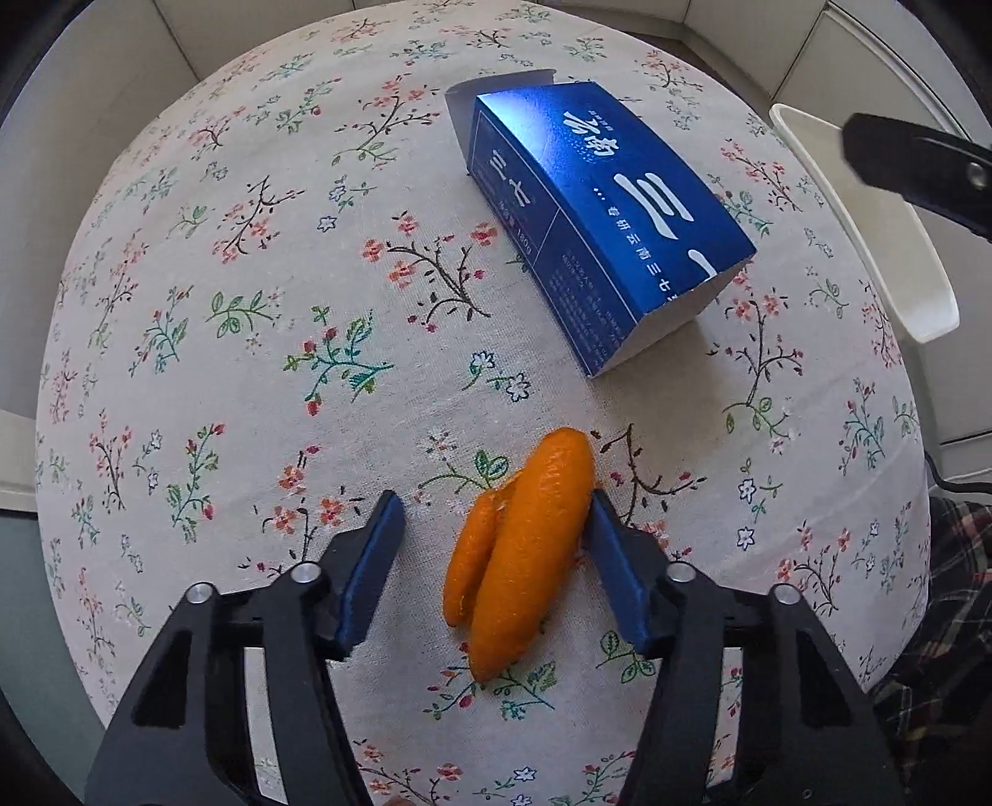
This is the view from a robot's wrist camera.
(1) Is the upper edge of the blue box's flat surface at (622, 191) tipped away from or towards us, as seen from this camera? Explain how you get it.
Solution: Normal (right, down, forward): [-0.01, -0.20, -0.98]
Result: Away.
